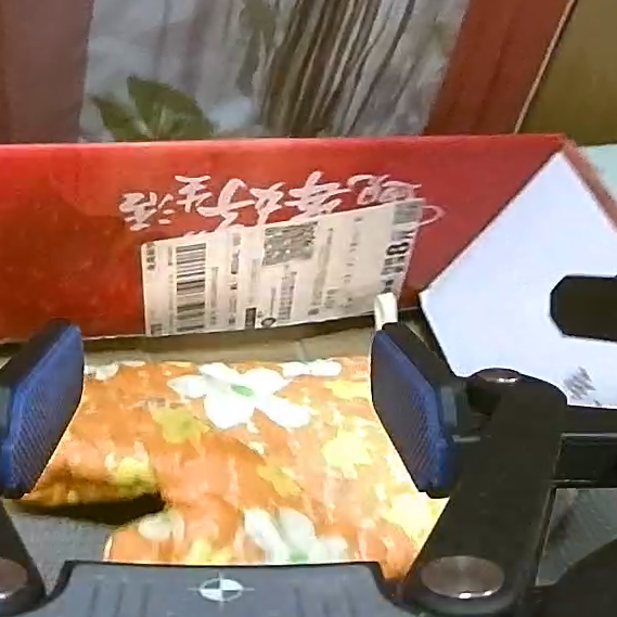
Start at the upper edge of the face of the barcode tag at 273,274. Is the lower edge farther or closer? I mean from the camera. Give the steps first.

Normal (right, down, forward): [0.32, 0.74, -0.59]
Result: Farther

